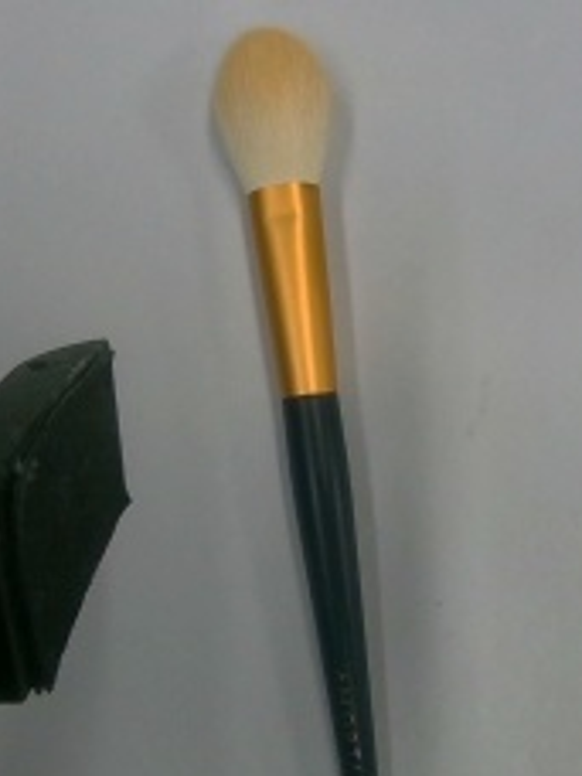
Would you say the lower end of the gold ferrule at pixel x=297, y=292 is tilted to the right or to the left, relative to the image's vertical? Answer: right
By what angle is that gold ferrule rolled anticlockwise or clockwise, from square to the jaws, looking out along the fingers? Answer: 9 degrees anticlockwise
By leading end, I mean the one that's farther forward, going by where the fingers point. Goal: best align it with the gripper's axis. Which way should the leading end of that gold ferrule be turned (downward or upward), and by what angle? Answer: turn it 71 degrees down
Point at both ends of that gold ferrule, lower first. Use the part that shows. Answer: x=312, y=395 and x=282, y=185
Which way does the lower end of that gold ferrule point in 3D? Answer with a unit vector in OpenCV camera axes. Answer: (0.14, 0.99, -0.06)
